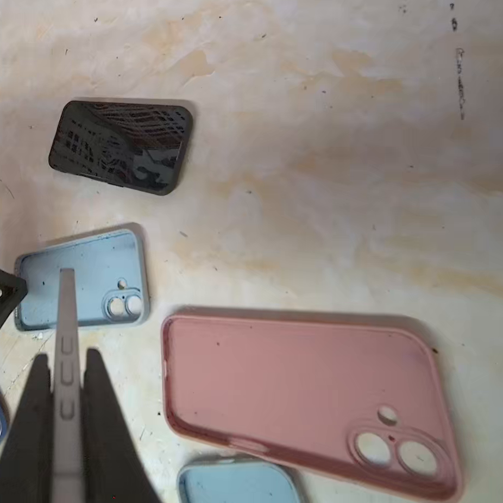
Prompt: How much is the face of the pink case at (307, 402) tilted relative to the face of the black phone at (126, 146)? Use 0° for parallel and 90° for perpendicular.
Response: 4°

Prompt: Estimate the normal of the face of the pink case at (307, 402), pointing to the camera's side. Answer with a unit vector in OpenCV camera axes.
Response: (-0.18, -0.10, -0.98)

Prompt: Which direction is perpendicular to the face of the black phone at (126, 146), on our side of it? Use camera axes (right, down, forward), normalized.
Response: (-0.25, -0.09, -0.96)

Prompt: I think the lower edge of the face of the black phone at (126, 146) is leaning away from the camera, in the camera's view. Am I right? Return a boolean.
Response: False

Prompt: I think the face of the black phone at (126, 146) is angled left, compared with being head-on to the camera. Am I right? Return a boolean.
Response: True

